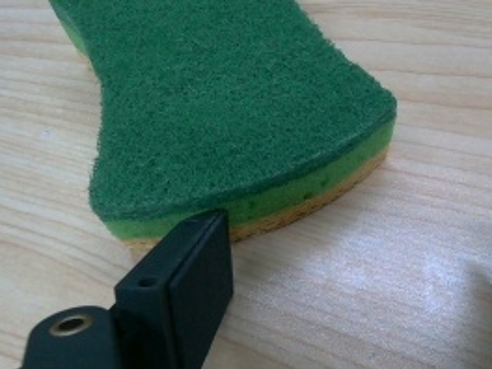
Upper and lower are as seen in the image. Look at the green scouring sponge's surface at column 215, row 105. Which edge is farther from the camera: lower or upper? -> Upper
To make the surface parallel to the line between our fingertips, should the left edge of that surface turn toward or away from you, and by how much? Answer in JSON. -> {"turn": "none", "degrees": 0}
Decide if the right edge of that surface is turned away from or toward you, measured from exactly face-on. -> Toward
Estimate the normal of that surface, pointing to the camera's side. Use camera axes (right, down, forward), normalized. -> x=-0.17, y=-0.52, z=-0.83
